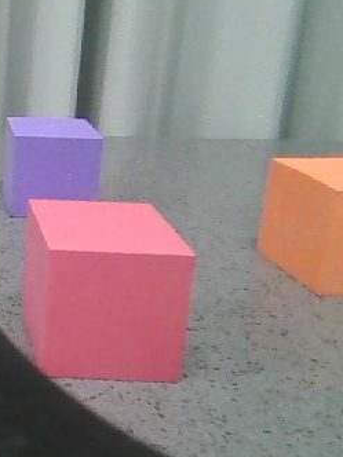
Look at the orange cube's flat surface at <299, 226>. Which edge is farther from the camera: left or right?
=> Left
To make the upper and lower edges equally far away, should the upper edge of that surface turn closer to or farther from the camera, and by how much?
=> Turn it farther from the camera by 6 deg
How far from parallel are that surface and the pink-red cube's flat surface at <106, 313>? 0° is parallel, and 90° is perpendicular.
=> 82 deg
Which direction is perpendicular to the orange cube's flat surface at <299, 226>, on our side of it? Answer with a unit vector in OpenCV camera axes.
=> (-0.91, 0.06, -0.42)
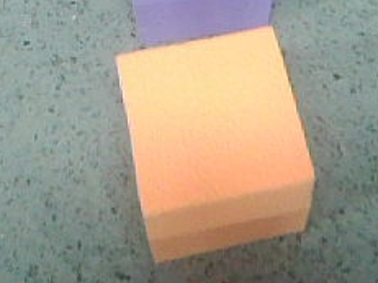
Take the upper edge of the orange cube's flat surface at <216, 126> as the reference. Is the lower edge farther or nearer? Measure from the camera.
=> Nearer
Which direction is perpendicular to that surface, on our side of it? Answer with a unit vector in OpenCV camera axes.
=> (-0.03, -0.36, -0.93)
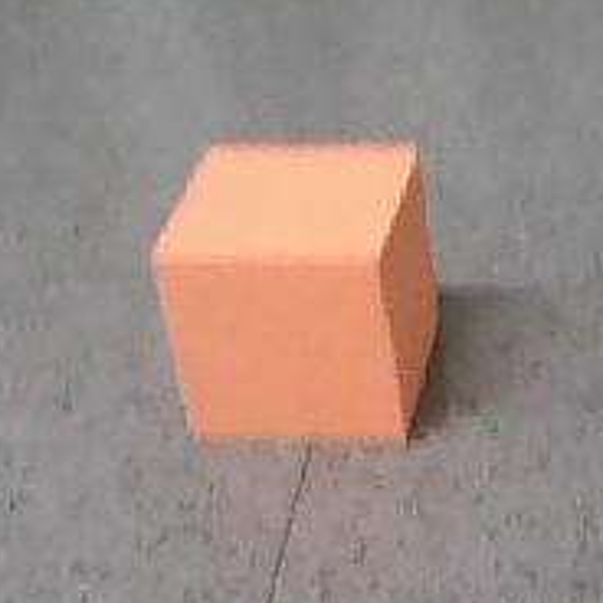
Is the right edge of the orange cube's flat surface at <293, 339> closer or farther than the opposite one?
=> Closer
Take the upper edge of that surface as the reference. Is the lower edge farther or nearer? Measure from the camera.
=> Farther
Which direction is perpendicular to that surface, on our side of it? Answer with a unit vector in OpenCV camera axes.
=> (-0.22, 0.56, -0.80)
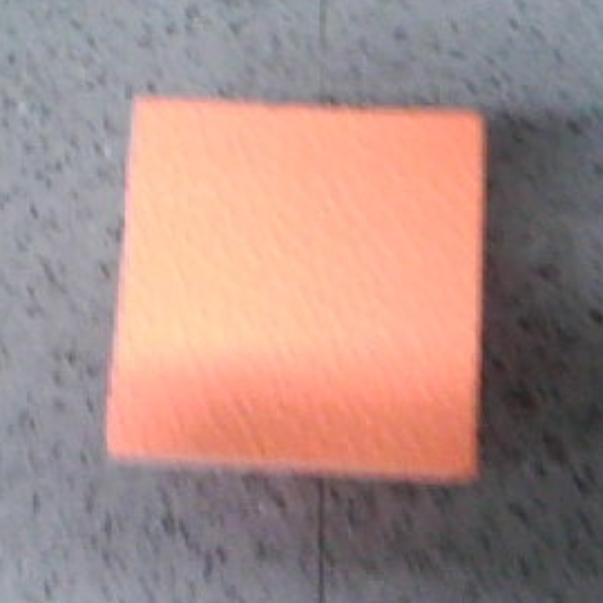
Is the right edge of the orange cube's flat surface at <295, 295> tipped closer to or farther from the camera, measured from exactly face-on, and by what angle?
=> Closer by 3 deg
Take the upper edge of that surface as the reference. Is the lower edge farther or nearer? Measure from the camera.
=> Nearer
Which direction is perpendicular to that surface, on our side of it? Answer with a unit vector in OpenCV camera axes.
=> (-0.04, -0.18, -0.98)
